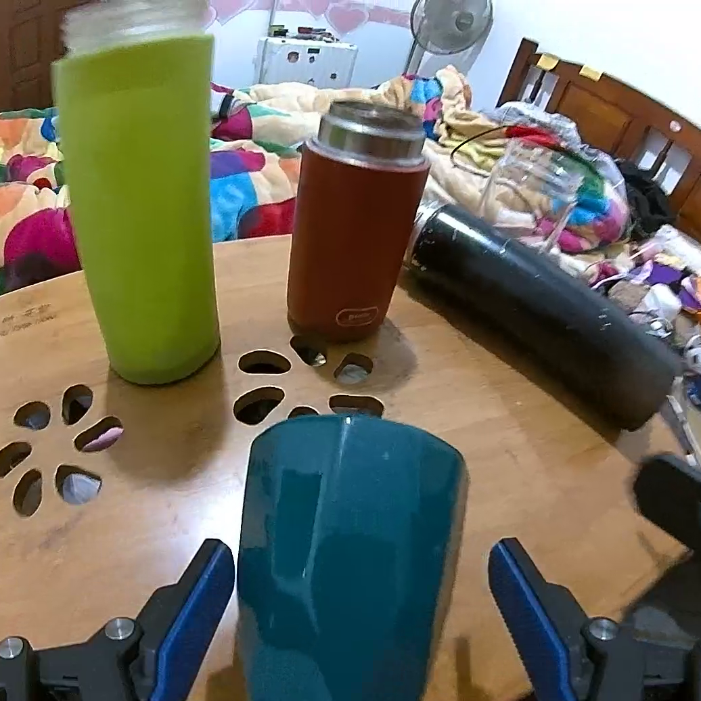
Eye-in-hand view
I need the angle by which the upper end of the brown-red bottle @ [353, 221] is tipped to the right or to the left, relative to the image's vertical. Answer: Right by 10 degrees
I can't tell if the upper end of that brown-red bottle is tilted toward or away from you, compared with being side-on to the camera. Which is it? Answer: Toward
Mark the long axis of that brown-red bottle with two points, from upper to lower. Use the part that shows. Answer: [376, 104] and [333, 341]
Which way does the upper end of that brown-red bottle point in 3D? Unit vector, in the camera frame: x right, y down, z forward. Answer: x=0.15, y=-0.73, z=-0.67
